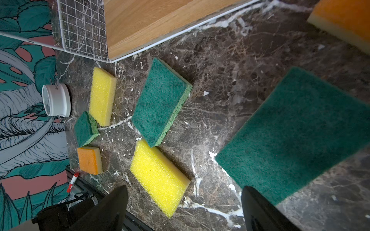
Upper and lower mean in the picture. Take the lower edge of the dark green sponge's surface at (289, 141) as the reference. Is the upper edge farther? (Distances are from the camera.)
No

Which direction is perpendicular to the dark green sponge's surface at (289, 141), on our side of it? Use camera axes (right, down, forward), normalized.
[-0.54, 0.09, -0.84]

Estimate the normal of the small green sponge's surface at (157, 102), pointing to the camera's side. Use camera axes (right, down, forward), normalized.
[-0.55, 0.09, -0.83]

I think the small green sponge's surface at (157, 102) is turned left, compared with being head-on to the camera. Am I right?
Yes

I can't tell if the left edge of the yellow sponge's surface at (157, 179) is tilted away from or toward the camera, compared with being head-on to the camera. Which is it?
Away from the camera

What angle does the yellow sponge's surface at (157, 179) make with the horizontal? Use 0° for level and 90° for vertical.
1°

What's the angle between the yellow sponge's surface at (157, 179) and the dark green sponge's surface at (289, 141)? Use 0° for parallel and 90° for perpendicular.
1°

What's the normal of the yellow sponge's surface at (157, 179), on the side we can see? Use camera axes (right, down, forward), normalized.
[-0.55, 0.07, -0.83]

